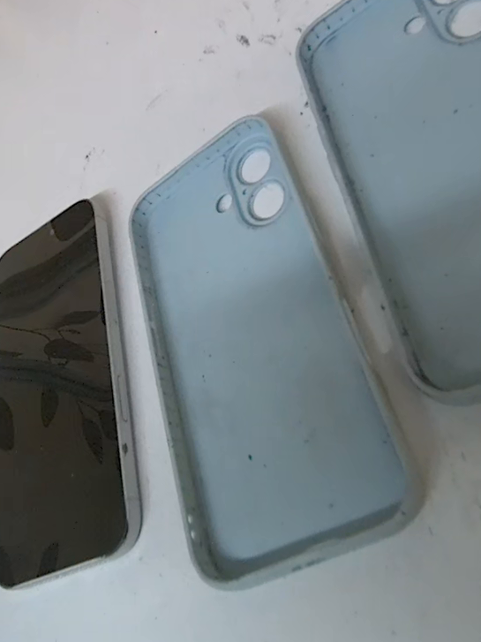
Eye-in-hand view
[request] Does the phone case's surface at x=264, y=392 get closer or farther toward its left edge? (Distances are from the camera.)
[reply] Farther
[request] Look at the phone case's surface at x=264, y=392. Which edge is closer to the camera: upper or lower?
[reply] Lower
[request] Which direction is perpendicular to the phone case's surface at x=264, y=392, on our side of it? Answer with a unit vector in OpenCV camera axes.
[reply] [-0.49, -0.31, -0.82]
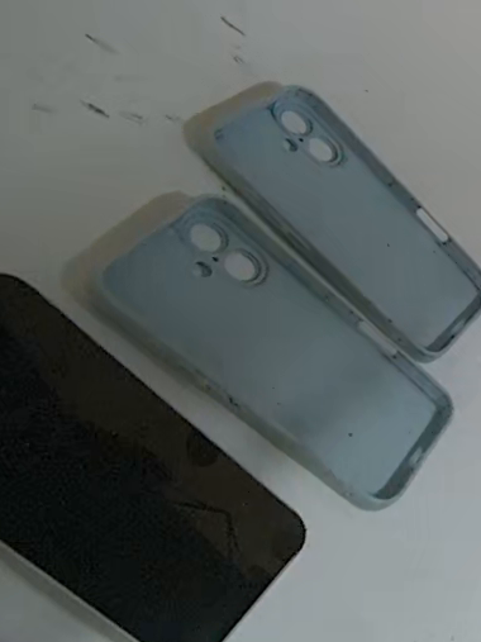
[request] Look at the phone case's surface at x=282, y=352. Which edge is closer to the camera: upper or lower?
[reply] Lower
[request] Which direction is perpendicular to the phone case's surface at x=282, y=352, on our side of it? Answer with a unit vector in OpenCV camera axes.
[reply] [0.43, -0.47, -0.77]
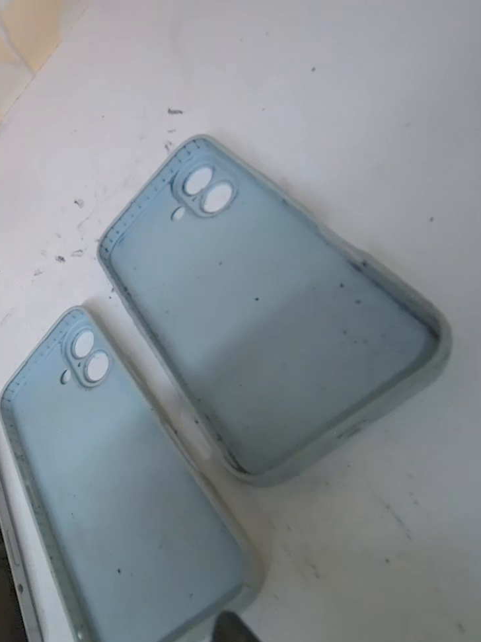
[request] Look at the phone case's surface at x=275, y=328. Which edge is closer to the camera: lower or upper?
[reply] Lower
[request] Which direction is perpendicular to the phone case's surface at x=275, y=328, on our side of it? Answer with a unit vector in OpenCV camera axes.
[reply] [-0.39, -0.44, -0.81]
